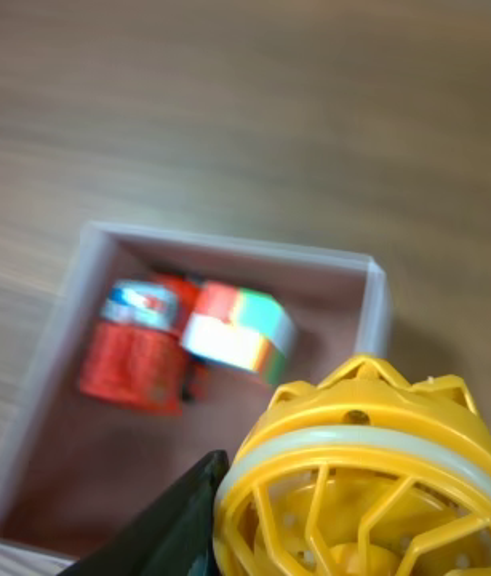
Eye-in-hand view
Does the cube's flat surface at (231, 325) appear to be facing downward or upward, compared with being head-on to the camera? Up.
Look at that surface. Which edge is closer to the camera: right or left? Right.
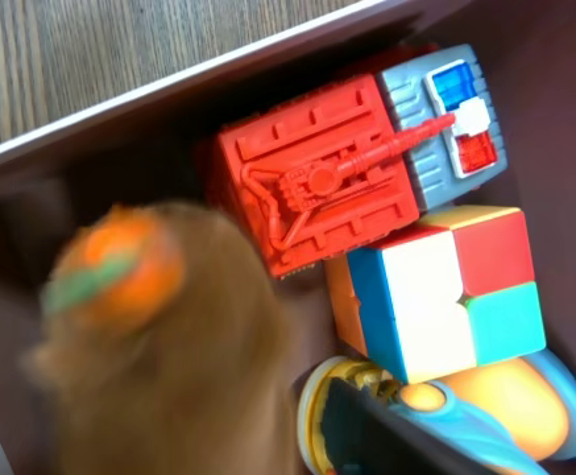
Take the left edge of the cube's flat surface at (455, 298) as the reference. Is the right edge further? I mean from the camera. Yes.
